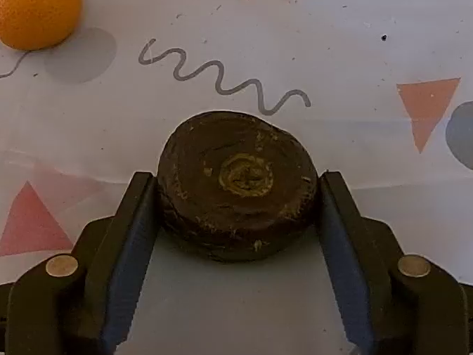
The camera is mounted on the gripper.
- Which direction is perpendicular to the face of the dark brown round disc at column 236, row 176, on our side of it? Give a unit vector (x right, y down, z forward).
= x=0.01, y=-0.48, z=-0.88
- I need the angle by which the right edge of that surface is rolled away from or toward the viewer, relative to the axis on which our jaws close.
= 1 deg away
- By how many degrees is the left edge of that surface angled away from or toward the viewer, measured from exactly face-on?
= 1 deg toward
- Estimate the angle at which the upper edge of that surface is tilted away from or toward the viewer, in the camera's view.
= 29 deg away
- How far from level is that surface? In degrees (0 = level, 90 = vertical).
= 3 deg
